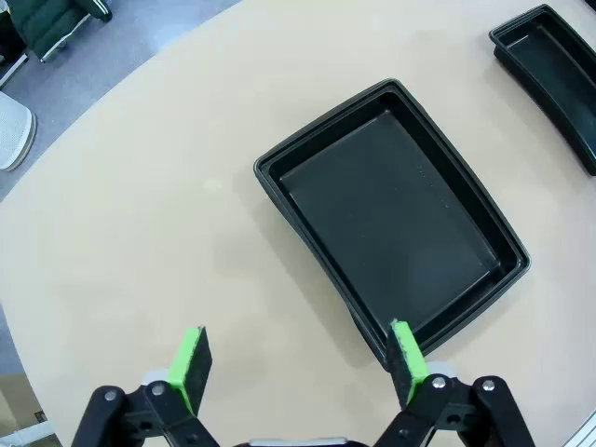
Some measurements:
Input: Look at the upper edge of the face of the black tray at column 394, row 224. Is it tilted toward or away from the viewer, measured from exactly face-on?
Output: away
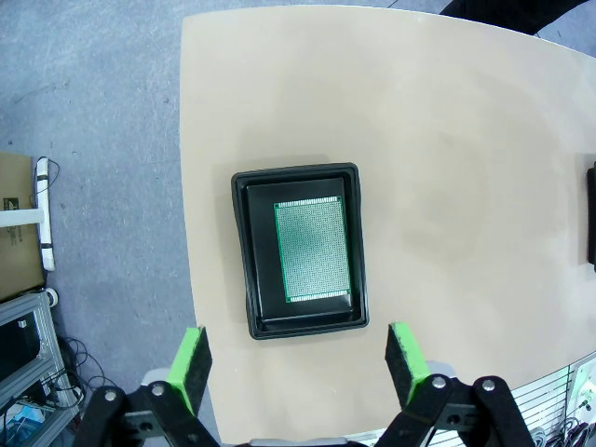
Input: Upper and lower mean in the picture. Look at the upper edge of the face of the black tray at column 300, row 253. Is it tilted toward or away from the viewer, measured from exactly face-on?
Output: toward
